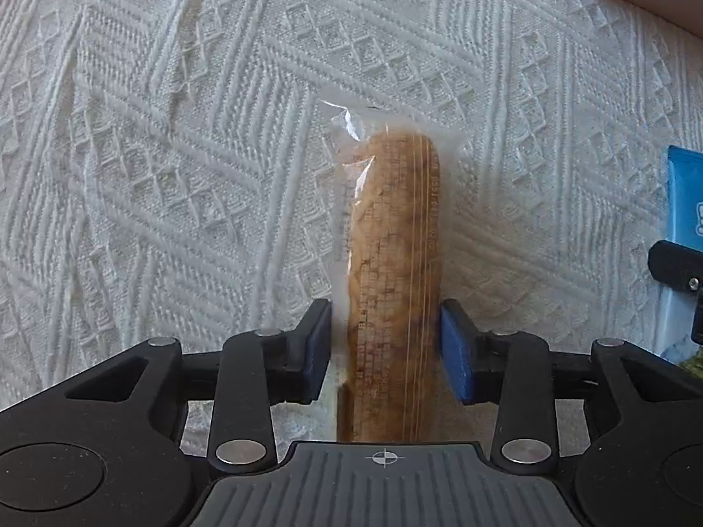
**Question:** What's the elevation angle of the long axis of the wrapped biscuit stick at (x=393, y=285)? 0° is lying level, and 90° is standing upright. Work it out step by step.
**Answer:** Ends: lower (x=388, y=443); upper (x=397, y=126)
Axis, upper to lower (right, down, forward): (-0.04, 1.00, -0.05)
Up: (0.13, -0.02, -0.99)
Result: 1°

